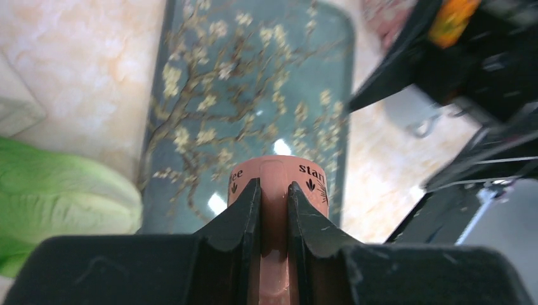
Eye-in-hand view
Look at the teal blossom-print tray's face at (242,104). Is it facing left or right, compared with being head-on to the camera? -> right
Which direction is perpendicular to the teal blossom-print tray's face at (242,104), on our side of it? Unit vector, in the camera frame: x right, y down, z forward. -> x=0.34, y=-0.05, z=-0.94
